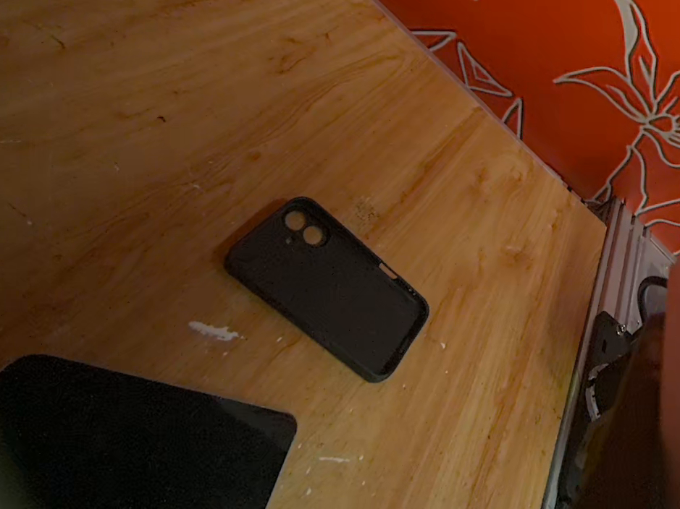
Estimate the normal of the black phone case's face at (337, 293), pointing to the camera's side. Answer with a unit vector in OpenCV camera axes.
x=0.46, y=-0.42, z=-0.78
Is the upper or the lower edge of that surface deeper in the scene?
the upper edge
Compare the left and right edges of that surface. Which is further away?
the right edge
